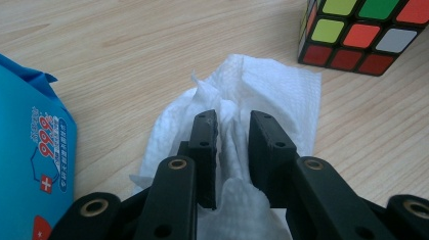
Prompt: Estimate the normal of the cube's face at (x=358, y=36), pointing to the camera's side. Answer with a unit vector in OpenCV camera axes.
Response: (-0.26, 0.81, -0.52)

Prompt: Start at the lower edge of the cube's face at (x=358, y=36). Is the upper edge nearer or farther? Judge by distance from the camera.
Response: Nearer.

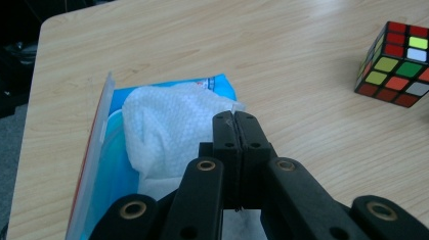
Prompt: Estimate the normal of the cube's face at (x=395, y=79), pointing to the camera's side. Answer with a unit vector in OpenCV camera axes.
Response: (-0.45, 0.75, -0.48)

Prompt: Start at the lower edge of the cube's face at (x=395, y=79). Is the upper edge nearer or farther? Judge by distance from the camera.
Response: Nearer.

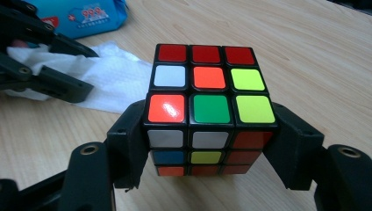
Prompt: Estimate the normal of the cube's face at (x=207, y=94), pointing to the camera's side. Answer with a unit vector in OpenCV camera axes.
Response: (0.04, -0.60, -0.80)

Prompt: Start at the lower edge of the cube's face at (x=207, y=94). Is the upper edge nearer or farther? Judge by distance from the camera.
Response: Farther.

